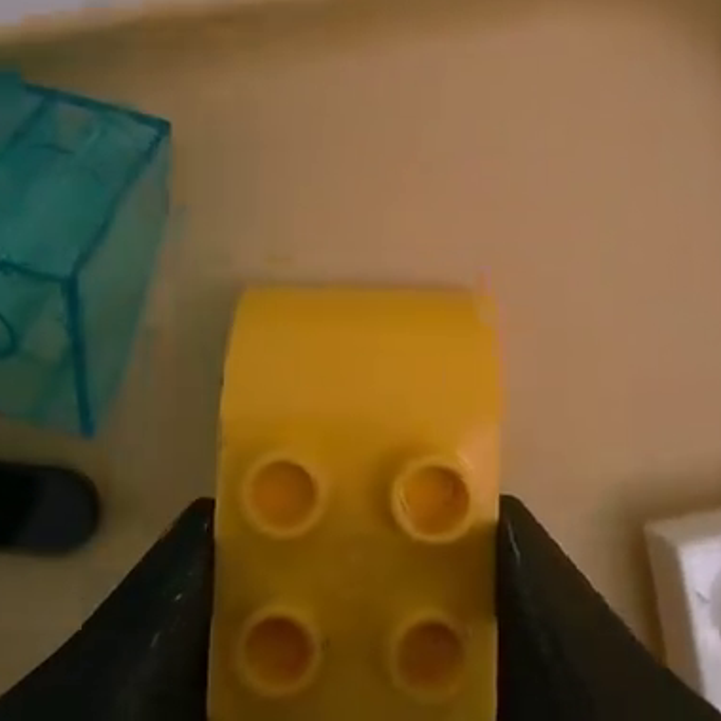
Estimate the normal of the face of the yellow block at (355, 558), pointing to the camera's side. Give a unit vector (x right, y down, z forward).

(-0.01, -0.08, -1.00)

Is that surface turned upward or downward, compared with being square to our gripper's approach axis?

upward

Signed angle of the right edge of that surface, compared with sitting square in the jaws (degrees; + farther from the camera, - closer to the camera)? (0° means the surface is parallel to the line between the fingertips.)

-2

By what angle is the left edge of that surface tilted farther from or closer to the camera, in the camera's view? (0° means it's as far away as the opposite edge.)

farther from the camera by 1 degree

